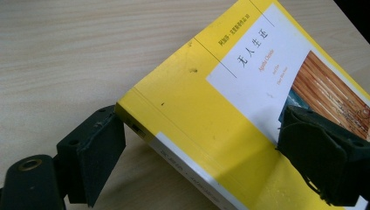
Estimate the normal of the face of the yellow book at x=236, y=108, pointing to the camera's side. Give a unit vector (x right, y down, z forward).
[0.36, -0.31, -0.88]
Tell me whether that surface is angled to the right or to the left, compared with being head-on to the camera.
Right.
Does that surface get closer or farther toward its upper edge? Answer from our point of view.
Farther.
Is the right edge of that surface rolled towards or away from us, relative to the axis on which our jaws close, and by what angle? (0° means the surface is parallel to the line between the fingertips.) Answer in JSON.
{"direction": "away", "degrees": 21}
